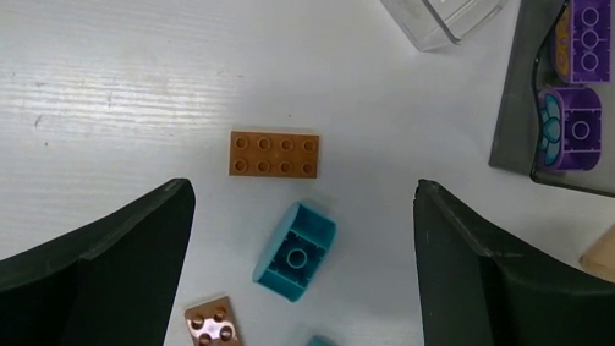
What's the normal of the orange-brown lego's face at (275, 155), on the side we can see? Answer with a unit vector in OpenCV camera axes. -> (0.18, 0.12, -0.98)
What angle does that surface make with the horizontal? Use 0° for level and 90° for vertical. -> 2 deg.
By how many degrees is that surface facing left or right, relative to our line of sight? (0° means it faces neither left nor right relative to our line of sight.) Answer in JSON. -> {"direction": "right", "degrees": 7}
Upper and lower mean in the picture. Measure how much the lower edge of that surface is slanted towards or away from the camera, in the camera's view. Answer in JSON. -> {"direction": "away", "degrees": 5}
